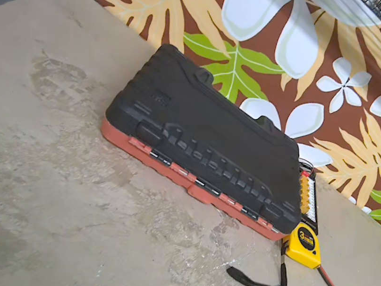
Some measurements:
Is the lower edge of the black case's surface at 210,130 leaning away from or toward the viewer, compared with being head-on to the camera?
toward the viewer

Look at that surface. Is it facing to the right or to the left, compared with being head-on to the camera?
to the right

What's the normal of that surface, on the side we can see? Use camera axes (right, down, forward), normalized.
[0.49, -0.65, -0.58]

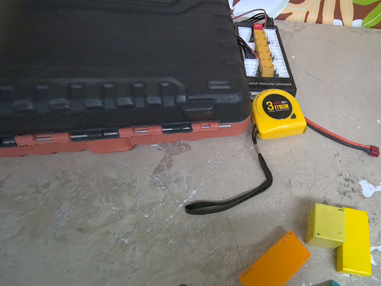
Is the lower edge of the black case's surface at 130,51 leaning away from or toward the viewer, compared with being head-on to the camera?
toward the viewer

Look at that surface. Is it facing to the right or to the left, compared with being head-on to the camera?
to the left

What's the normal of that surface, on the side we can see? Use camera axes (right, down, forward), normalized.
[-0.19, -0.61, -0.77]

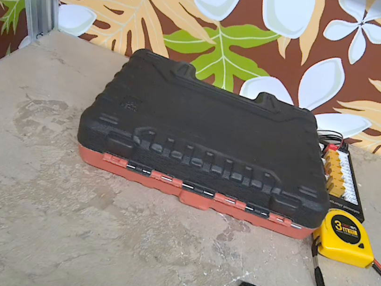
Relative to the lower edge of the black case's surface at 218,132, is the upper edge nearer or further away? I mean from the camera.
further away

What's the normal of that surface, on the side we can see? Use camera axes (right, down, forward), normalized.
[0.25, -0.76, -0.60]

